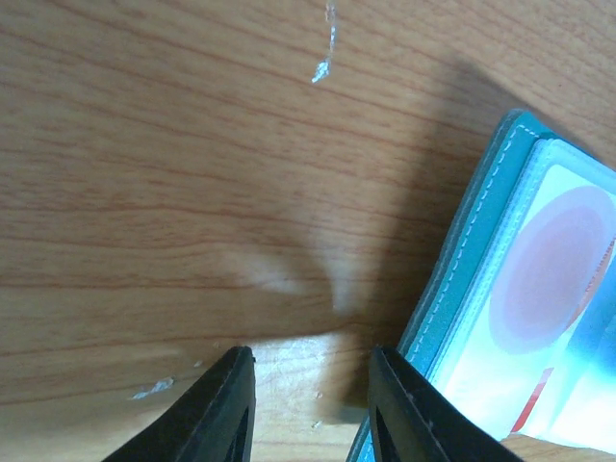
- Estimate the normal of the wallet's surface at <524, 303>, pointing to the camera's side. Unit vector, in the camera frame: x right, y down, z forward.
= x=0.42, y=0.32, z=-0.85
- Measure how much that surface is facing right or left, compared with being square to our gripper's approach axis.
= Right by 25 degrees.
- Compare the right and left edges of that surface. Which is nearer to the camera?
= The left edge.
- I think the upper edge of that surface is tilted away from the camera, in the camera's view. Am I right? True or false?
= False.
